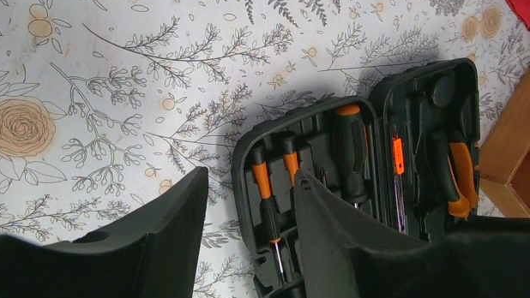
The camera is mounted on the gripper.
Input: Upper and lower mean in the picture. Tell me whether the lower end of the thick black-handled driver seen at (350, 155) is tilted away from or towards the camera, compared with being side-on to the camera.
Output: Away.
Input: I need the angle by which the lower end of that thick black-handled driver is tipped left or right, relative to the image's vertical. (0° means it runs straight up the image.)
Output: 4° right.
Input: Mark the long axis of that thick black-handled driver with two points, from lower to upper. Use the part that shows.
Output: (353, 206) and (346, 105)
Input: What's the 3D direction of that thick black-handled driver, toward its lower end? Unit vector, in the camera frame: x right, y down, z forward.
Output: [0.16, 0.88, 0.45]
